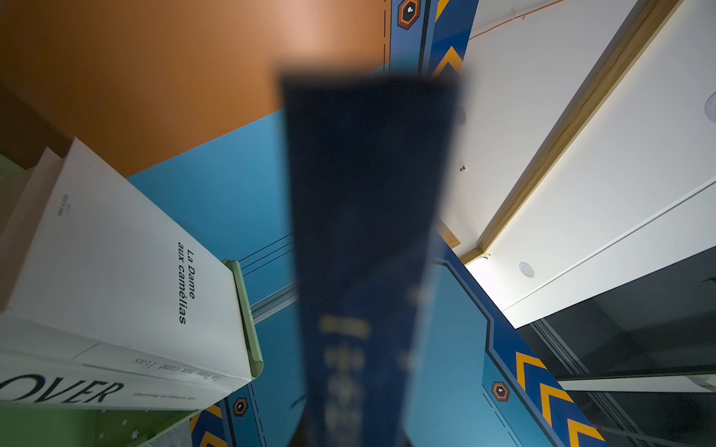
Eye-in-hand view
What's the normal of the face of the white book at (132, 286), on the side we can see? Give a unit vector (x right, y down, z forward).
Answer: [0.88, -0.44, 0.16]
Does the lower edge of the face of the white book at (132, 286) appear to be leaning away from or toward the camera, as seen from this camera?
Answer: toward the camera
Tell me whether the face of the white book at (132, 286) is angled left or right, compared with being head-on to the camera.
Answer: right
